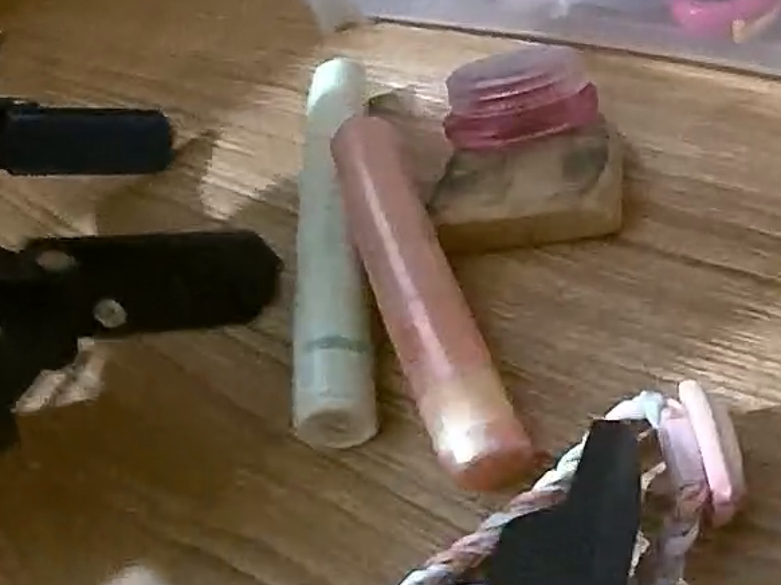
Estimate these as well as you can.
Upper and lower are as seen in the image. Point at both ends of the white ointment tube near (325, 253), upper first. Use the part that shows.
(322, 58) and (344, 448)
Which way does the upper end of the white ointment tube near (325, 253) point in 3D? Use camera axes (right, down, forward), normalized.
x=-0.10, y=-0.77, z=0.63
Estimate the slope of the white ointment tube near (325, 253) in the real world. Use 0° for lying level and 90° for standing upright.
2°
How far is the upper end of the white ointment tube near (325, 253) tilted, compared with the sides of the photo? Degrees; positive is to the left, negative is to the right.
3
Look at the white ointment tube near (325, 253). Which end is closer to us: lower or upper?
lower
